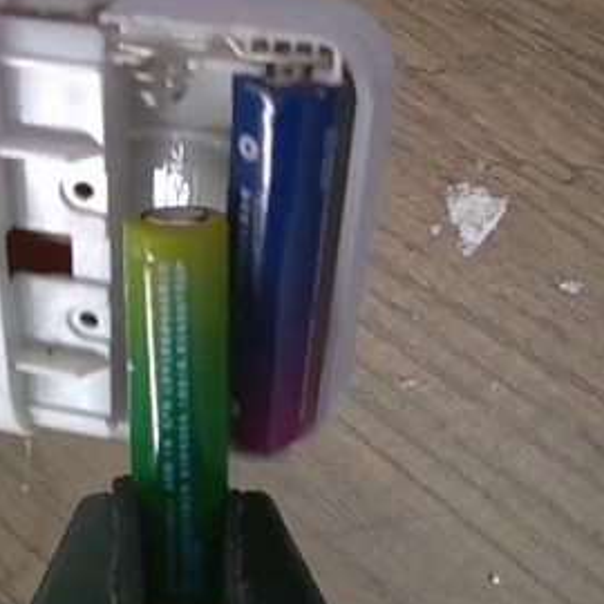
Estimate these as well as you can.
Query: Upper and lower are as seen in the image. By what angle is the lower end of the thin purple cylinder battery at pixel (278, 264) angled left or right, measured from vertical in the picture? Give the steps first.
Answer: Ends: lower (268, 452); upper (288, 78)
Result: Left by 3°
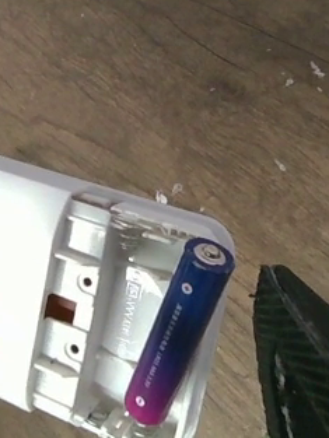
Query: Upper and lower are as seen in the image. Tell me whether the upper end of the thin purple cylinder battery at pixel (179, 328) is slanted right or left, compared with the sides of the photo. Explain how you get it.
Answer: Ends: upper (217, 243); lower (137, 422)
Result: Right
